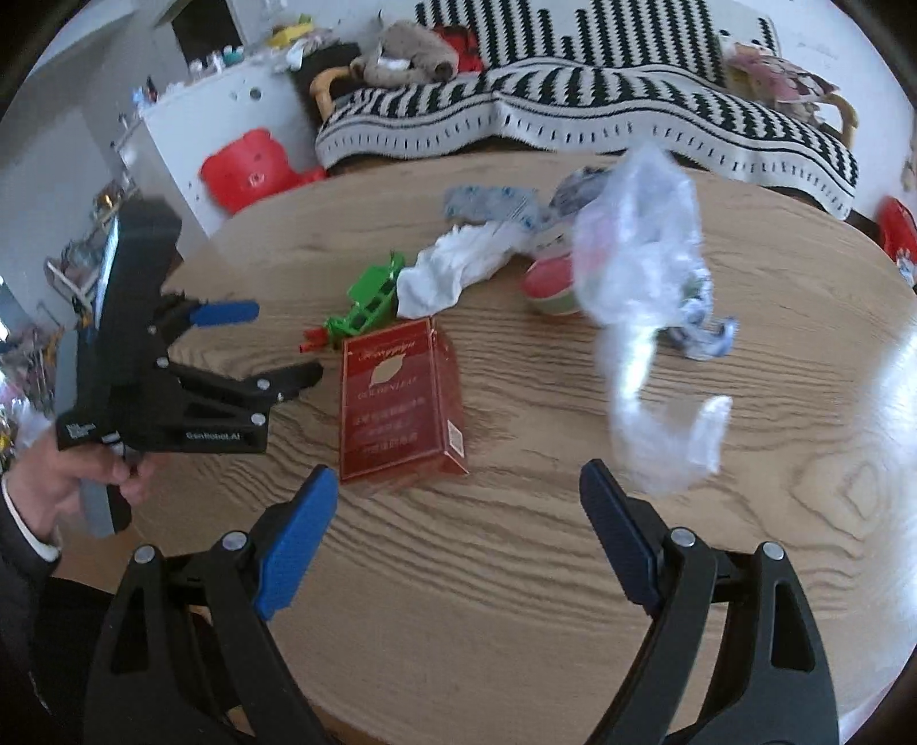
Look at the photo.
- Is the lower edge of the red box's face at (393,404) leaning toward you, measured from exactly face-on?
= yes
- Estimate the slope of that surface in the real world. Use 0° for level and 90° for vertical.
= 1 degree
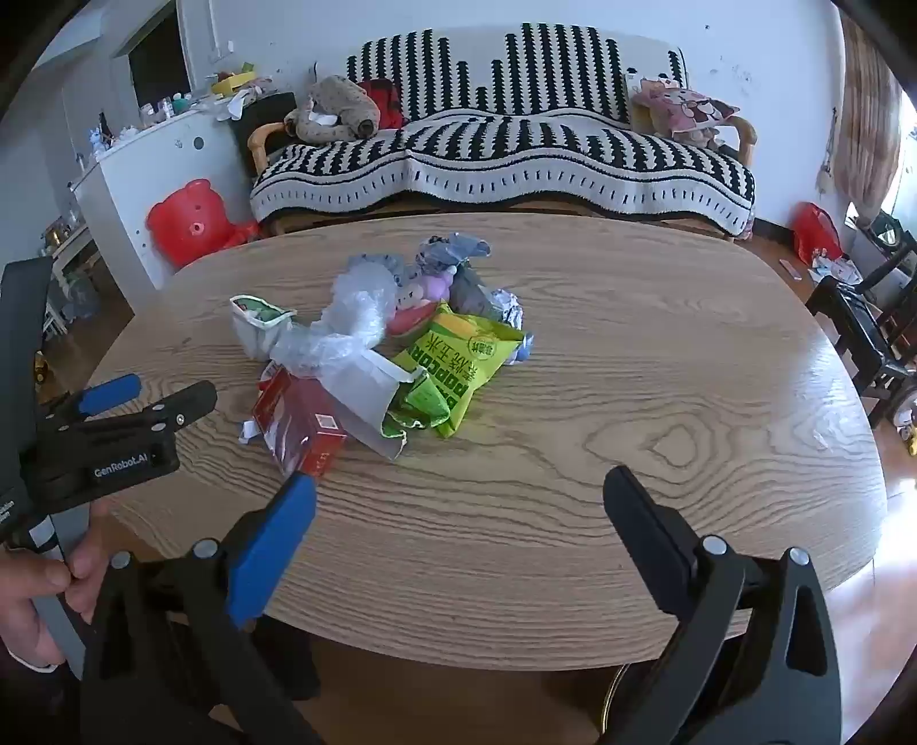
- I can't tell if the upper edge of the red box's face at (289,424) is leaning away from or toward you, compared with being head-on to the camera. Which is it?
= away
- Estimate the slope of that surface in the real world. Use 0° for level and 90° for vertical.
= 30 degrees
